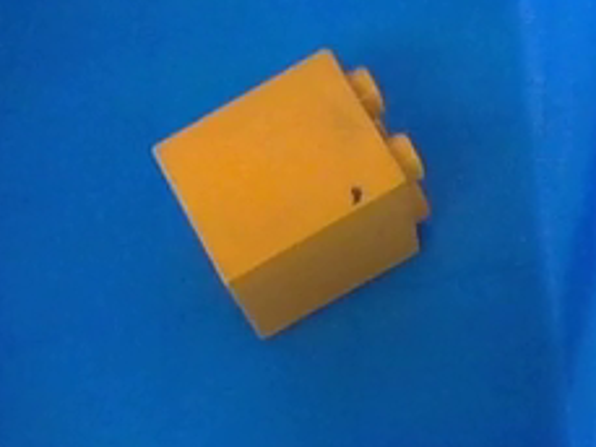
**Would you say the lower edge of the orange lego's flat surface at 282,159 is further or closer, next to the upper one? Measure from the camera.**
closer

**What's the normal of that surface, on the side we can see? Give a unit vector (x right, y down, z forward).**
x=-0.19, y=-0.40, z=-0.90

